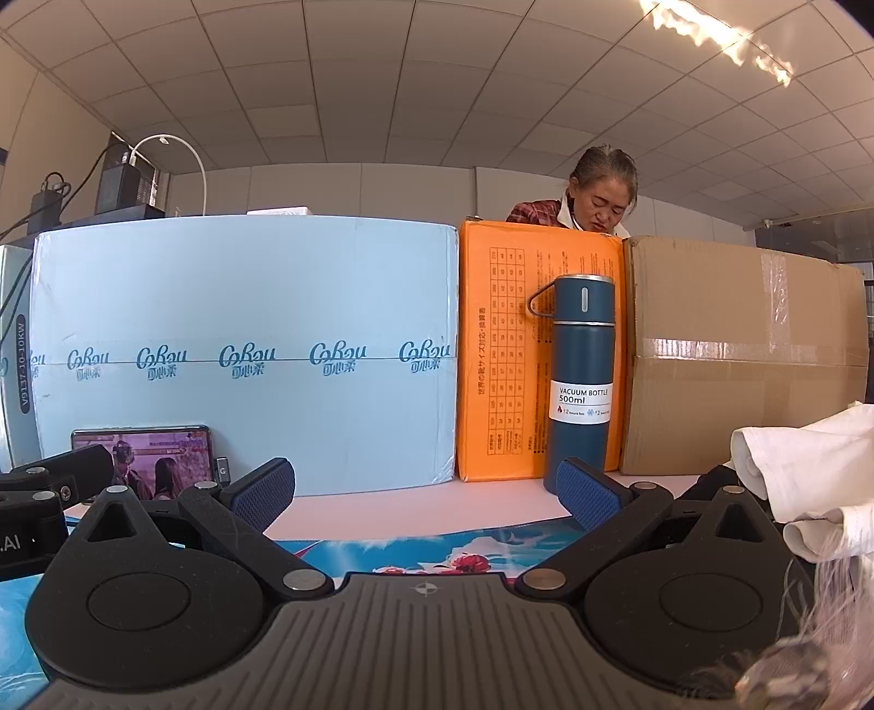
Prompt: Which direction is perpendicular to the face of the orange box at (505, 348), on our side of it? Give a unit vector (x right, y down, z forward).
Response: (0.11, 0.03, -0.99)

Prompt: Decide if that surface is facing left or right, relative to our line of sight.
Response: right

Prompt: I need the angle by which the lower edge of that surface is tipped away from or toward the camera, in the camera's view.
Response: away by 1 deg

